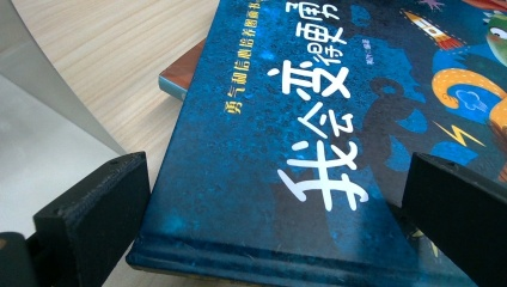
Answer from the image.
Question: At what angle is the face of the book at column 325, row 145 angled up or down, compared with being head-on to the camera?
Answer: Up by 34°.

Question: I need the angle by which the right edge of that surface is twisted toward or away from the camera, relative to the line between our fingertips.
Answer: Away by 5°.

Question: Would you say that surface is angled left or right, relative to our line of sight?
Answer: Right.

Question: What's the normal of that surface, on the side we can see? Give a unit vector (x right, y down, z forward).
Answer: (0.09, -0.54, -0.84)

